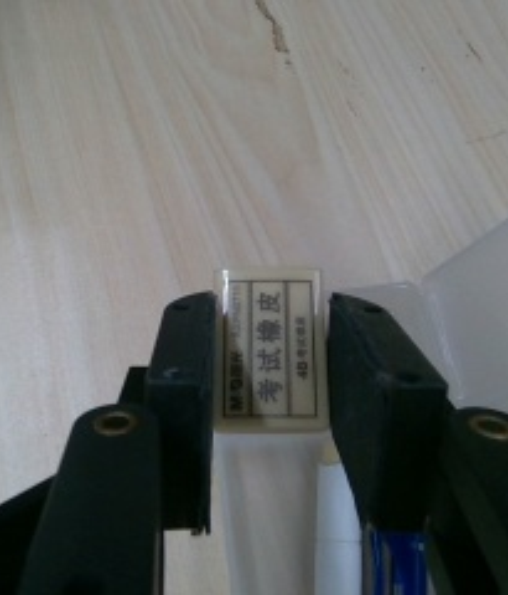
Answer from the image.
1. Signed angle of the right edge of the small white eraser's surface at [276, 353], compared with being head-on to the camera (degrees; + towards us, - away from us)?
-7
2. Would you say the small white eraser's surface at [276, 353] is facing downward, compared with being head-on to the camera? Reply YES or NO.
NO
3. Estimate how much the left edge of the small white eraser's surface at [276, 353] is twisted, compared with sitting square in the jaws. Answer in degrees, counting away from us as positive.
0
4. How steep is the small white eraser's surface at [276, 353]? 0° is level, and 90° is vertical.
7 degrees
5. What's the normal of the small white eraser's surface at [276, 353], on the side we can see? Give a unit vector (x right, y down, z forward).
(0.07, -0.26, -0.96)
